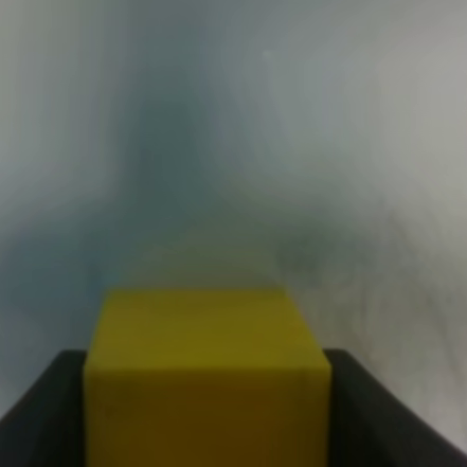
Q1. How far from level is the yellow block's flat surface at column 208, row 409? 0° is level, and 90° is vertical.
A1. 12°.

